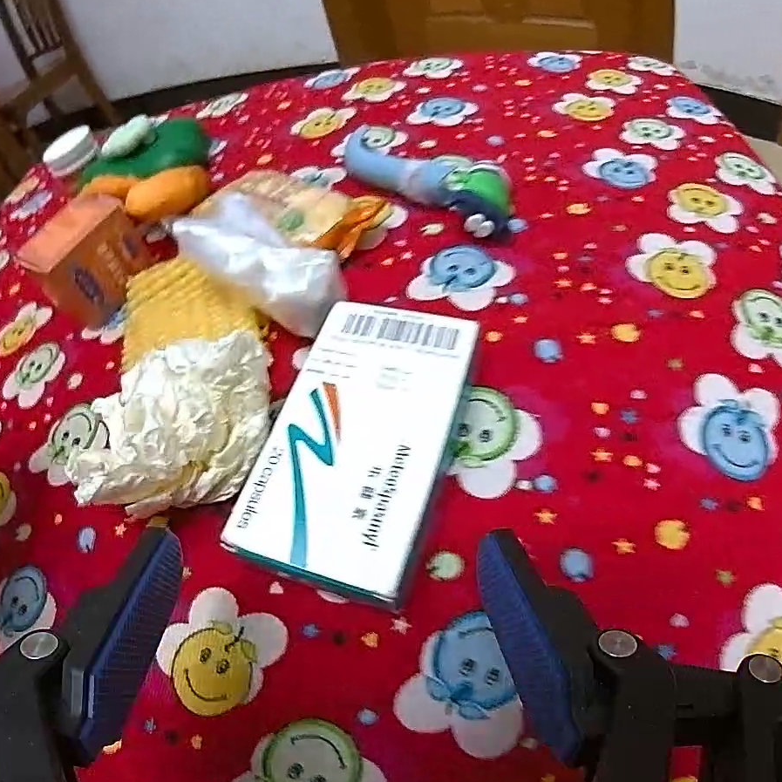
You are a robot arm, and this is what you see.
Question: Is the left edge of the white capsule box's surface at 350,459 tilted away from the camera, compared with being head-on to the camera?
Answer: Yes.

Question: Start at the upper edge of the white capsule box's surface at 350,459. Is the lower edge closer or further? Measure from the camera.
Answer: Closer.

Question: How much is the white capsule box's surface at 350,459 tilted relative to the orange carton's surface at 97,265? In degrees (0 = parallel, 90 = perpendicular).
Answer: 87 degrees.

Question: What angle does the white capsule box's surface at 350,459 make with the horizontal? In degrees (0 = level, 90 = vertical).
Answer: 3 degrees.

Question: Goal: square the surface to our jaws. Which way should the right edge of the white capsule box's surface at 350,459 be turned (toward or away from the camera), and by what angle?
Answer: Turn it 12 degrees away from the camera.

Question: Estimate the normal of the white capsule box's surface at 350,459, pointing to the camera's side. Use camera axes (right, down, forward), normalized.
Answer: [-0.11, -0.57, -0.81]

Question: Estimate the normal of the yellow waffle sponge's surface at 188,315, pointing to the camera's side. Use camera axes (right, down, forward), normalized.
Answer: [-0.09, -0.69, -0.71]

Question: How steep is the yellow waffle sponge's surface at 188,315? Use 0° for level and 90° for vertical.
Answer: 10 degrees.

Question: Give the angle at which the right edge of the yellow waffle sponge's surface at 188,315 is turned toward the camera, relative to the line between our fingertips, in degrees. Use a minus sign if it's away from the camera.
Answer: 10

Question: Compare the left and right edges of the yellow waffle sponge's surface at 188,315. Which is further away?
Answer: Left.

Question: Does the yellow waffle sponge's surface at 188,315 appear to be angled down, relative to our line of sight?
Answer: No.

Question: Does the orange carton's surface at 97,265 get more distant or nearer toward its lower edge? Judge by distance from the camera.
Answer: More distant.

